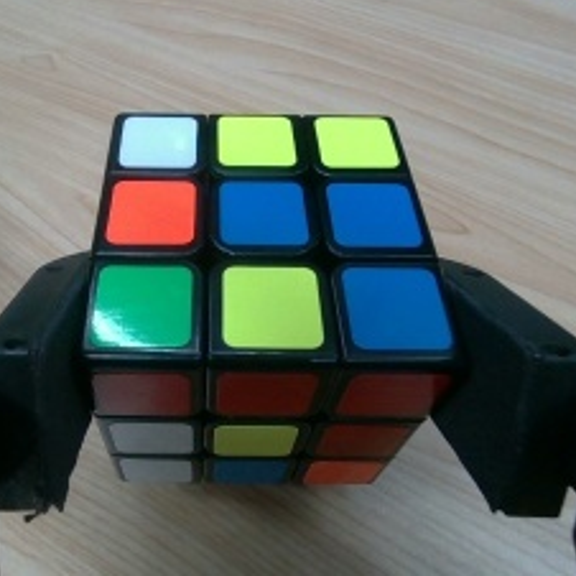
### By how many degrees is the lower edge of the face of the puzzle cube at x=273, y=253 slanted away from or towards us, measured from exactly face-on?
towards by 38 degrees

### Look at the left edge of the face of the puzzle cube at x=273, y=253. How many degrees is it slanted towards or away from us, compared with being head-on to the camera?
towards by 7 degrees

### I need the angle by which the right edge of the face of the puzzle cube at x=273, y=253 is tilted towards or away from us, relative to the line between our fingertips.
towards by 1 degree

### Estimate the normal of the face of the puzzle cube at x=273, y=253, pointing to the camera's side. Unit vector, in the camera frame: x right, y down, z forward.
[0.12, -0.57, -0.81]

